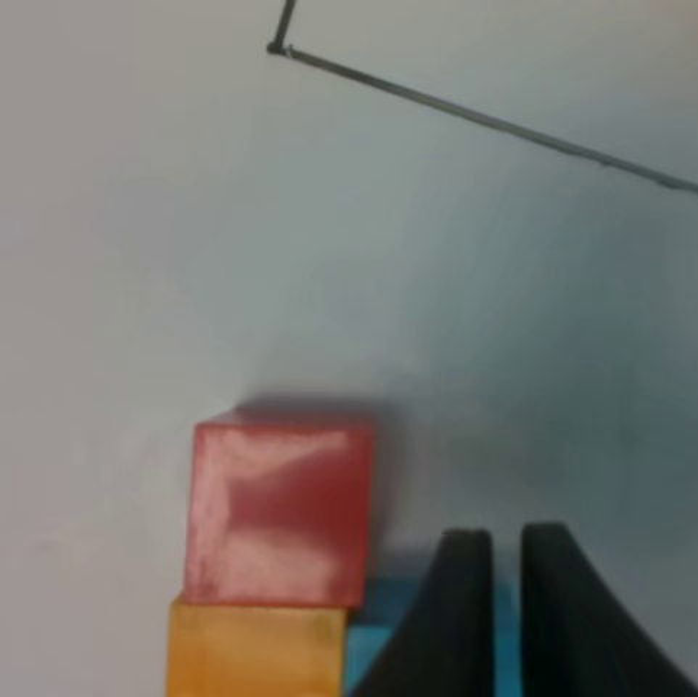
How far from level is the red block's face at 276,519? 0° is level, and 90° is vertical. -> 3 degrees
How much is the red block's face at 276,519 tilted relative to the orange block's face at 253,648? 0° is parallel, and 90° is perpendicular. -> 1 degree
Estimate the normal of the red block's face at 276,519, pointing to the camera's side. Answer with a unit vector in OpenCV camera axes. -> x=-0.05, y=0.00, z=-1.00
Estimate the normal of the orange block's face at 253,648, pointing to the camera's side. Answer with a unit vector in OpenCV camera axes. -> x=-0.06, y=0.02, z=-1.00
